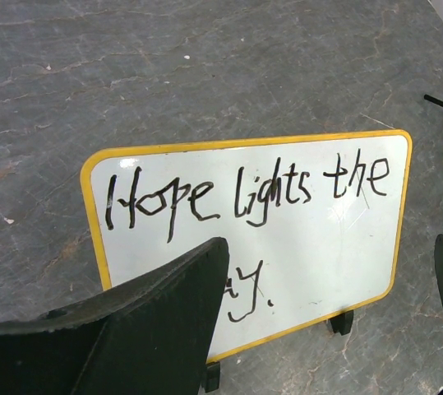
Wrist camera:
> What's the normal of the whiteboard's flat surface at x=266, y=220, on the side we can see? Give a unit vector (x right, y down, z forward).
[0.27, 0.32, -0.91]
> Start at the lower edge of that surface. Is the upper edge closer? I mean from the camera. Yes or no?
Yes.
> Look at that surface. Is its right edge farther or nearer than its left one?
Farther.
